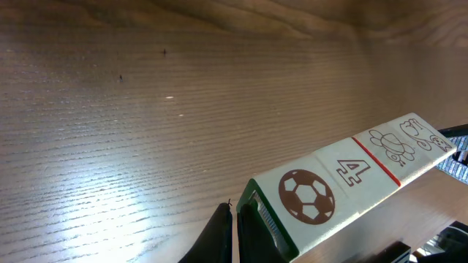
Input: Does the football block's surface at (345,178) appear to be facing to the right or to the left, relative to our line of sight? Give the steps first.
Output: Normal (right, down, forward): [0.23, -0.65, -0.72]
Result: Right
